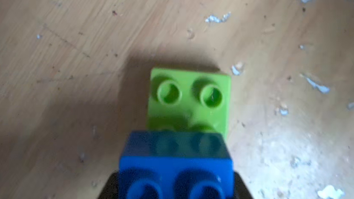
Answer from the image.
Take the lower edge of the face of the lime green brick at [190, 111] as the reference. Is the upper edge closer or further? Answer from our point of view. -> Closer.
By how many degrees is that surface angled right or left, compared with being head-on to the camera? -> 5 degrees right.
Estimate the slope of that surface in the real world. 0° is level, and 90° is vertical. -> 2 degrees.
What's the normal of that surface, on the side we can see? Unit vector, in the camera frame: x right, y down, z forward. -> x=0.04, y=0.20, z=-0.98
